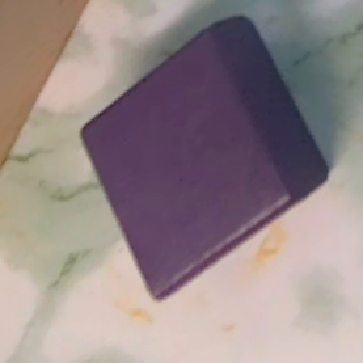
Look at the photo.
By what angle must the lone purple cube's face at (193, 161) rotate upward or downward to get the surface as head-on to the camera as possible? Turn it 14 degrees upward.
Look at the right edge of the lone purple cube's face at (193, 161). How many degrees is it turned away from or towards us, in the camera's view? 29 degrees towards us.
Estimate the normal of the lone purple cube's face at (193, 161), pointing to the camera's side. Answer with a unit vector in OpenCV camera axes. [-0.49, 0.22, -0.84]
